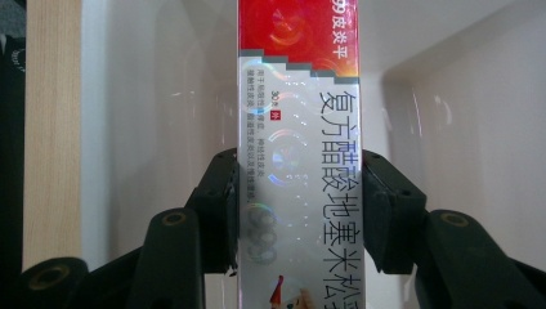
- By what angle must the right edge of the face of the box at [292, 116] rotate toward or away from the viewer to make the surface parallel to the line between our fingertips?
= turn it 2° away from the viewer
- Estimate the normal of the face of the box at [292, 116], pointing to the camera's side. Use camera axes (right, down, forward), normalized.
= [-0.02, 0.02, -1.00]
